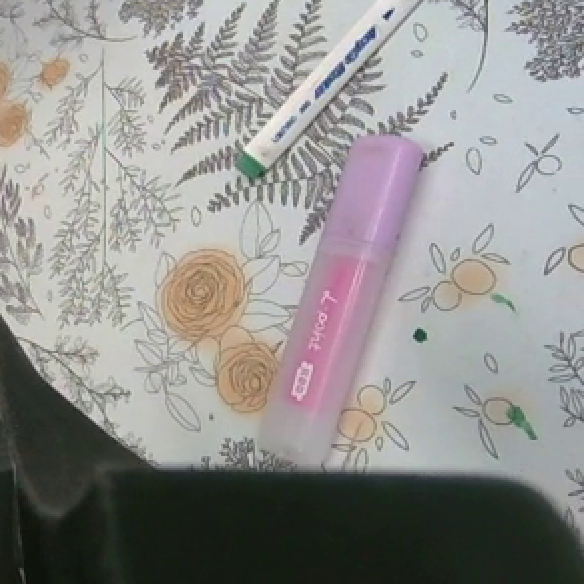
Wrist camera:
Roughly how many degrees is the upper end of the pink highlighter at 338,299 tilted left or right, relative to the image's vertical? Right by 17 degrees
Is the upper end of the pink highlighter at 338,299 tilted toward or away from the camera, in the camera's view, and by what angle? Away by 7 degrees
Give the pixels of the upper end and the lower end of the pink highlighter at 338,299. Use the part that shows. 390,134 and 287,460
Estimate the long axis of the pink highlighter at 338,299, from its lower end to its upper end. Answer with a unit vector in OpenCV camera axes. (0.29, -0.95, 0.11)
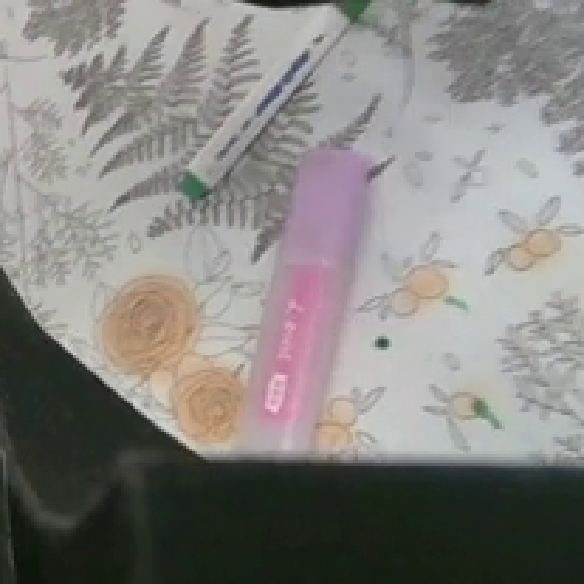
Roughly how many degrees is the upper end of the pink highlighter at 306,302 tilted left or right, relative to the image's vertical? Right by 12 degrees
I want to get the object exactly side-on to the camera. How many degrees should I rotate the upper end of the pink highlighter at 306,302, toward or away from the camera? Turn it toward the camera by 17 degrees
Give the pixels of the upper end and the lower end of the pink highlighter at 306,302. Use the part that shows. 339,148 and 271,459
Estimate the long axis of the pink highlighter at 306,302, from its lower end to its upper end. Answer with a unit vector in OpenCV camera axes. (0.22, -0.93, 0.30)
